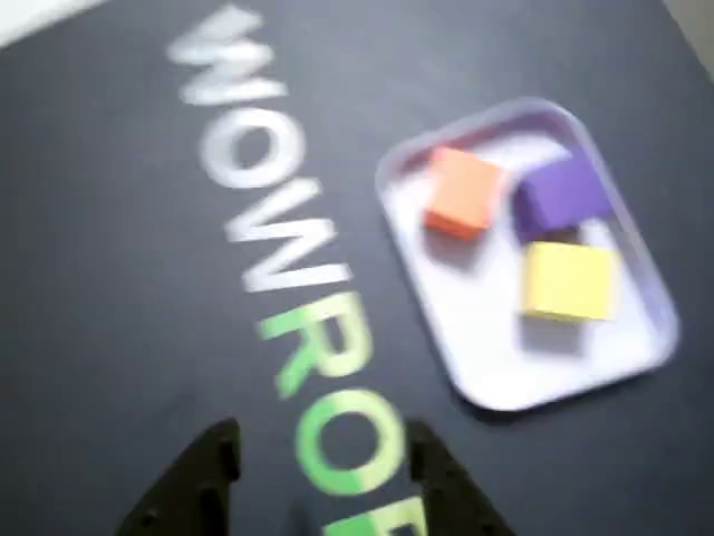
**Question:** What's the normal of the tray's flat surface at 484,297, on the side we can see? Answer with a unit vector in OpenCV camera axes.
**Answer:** [-0.07, -0.15, -0.99]

